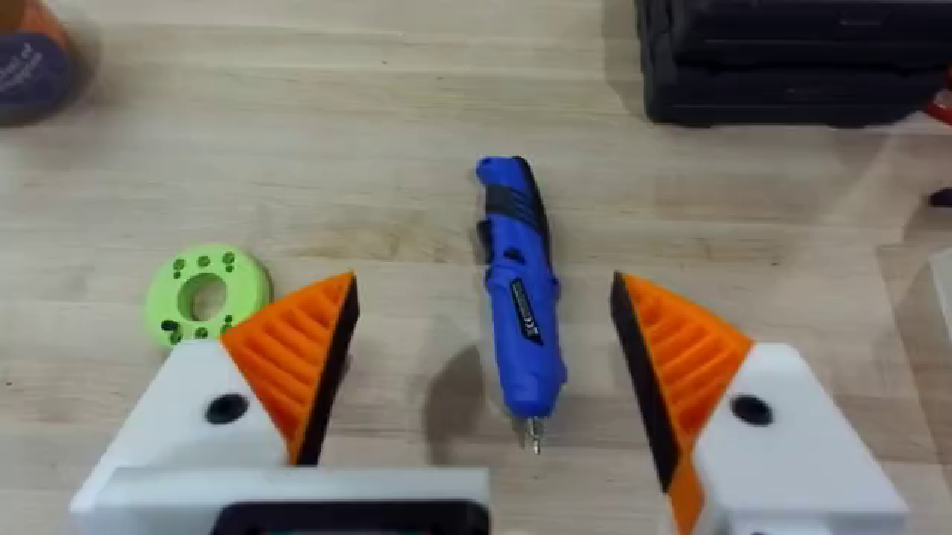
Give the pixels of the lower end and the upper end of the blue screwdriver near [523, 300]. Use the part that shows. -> [537, 452] and [509, 153]
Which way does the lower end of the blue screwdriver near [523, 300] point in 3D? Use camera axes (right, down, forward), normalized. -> [0.06, 0.94, -0.34]
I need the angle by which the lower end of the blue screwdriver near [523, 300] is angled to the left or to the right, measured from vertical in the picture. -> 5 deg right.
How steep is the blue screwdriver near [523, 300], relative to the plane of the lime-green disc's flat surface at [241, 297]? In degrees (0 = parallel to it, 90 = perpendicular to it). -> 3 deg.
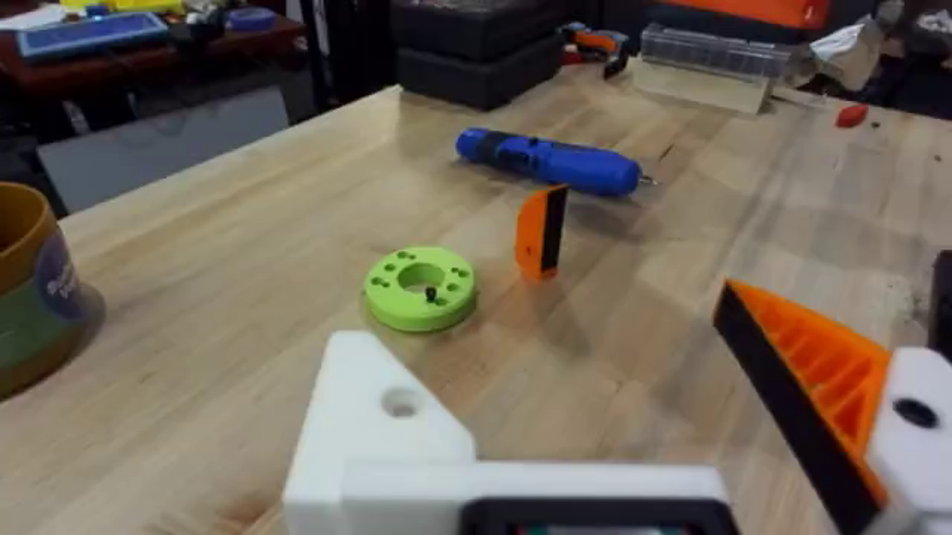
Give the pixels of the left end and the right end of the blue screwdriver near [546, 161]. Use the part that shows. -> [457, 140] and [638, 182]
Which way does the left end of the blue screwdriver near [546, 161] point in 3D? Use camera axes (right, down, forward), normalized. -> [-0.86, -0.30, 0.41]
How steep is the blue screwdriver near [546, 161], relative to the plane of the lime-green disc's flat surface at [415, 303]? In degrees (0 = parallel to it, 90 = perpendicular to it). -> 1 deg.
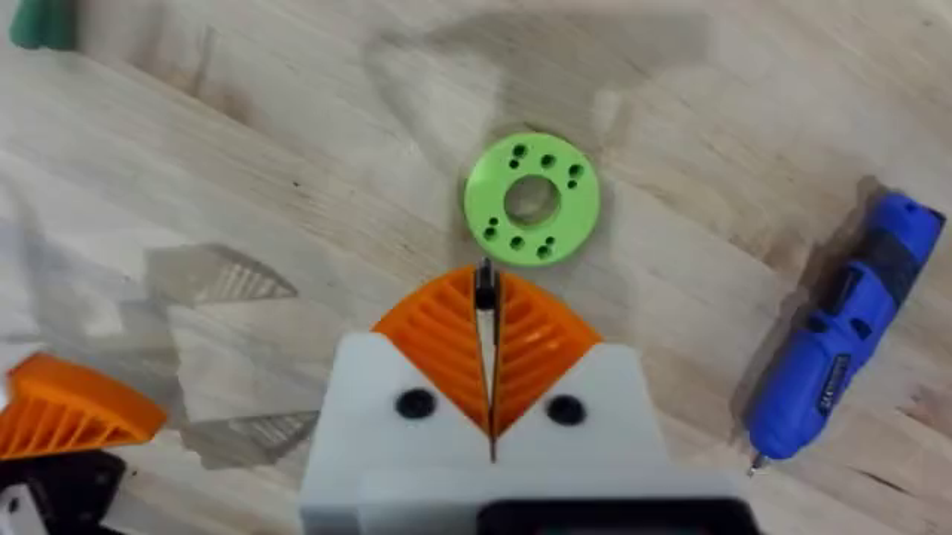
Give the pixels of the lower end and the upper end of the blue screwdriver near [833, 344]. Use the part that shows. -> [749, 474] and [926, 202]
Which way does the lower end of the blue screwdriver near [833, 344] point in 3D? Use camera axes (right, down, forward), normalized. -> [-0.40, 0.88, 0.24]
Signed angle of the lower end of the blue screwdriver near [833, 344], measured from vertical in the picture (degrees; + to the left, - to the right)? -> 33
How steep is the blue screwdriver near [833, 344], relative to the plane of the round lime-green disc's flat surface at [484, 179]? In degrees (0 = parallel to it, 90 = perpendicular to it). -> 3 deg.
